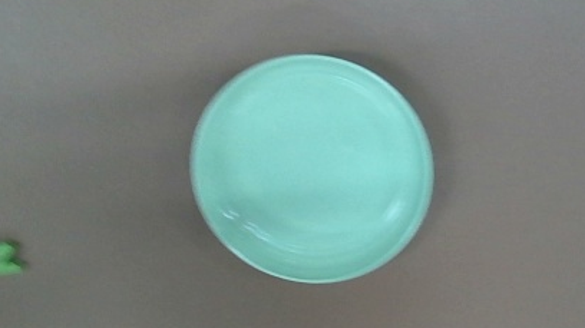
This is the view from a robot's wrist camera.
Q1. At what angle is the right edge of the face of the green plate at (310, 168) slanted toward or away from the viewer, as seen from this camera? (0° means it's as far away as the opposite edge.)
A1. 7° toward

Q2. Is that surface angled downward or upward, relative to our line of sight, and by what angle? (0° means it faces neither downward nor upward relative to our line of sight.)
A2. 17° down

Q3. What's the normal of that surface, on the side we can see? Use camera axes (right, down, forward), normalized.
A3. [-0.15, 0.28, -0.95]

